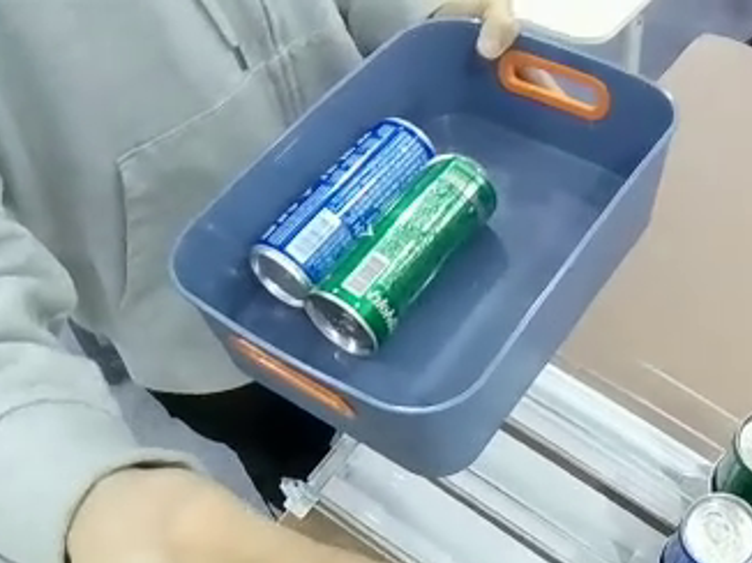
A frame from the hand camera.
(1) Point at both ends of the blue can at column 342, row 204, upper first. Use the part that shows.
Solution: column 418, row 127 and column 269, row 283
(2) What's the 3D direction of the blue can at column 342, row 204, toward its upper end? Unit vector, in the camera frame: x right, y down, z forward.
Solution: x=0.59, y=-0.69, z=0.43
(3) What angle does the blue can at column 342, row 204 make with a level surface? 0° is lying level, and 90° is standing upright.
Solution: 1 deg
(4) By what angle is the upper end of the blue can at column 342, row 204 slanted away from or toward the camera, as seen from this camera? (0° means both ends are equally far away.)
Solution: Away by 28 deg
